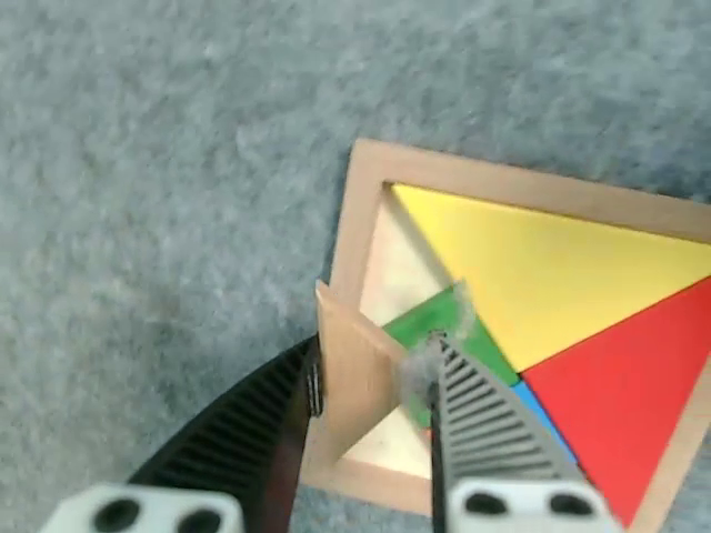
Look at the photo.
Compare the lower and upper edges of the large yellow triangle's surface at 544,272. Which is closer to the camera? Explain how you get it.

Normal (right, down, forward): (-0.16, 0.28, -0.95)
Result: the upper edge

